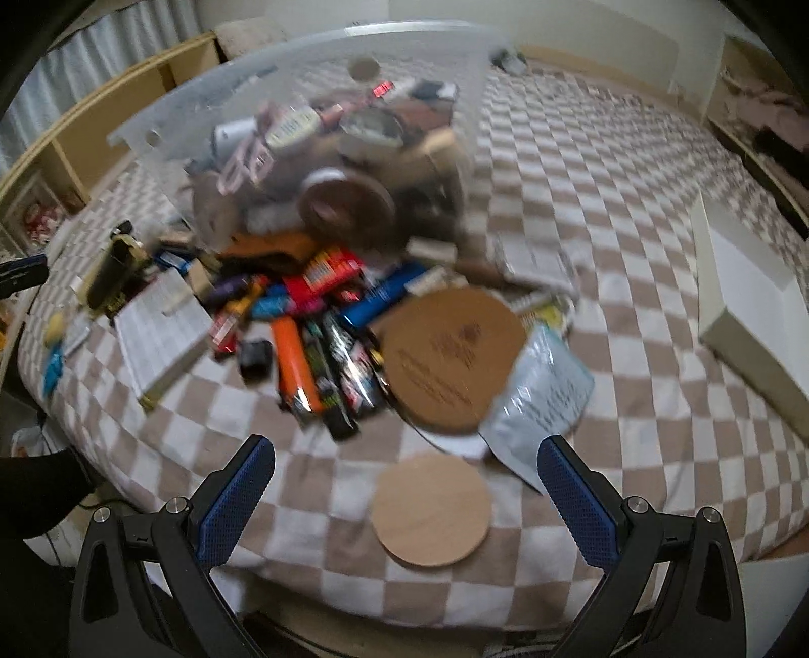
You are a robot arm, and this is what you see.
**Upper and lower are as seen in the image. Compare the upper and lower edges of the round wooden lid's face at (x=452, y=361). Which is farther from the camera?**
the upper edge

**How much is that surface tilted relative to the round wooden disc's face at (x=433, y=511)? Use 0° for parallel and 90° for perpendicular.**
6°

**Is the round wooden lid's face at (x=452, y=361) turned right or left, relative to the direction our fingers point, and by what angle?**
left by 6°

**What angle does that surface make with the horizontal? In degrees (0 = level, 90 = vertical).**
11°

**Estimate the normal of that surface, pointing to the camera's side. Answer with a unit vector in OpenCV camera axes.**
x=-0.09, y=-0.37, z=-0.92

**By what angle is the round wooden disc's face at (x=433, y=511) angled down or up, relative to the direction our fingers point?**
up by 40°

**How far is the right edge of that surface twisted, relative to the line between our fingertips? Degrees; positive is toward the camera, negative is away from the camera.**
6

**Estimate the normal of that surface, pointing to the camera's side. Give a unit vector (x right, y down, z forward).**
x=-0.11, y=-0.47, z=-0.88

